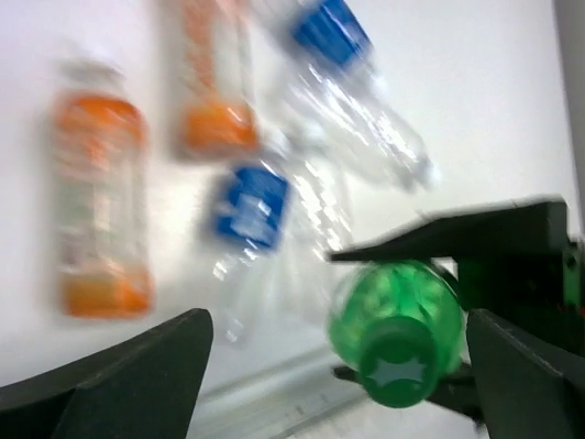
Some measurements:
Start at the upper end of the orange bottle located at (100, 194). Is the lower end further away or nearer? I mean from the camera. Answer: Nearer.
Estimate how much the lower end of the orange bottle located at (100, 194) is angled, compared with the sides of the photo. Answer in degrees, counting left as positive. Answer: -5
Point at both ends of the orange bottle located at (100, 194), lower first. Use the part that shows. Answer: (110, 318) and (89, 57)
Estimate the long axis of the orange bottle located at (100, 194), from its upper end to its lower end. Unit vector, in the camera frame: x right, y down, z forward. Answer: (0.08, 0.99, -0.13)
